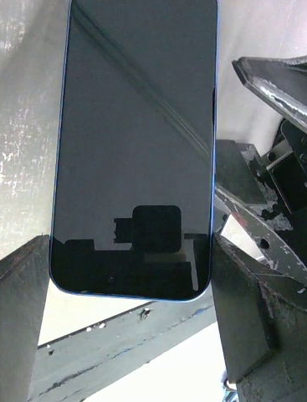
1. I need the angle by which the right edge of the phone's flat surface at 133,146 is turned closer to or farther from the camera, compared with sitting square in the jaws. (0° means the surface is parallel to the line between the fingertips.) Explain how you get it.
Normal (right, down, forward): [0.08, -0.04, -1.00]
Line between the fingertips: [1.00, 0.00, 0.06]
Result: farther from the camera by 1 degree
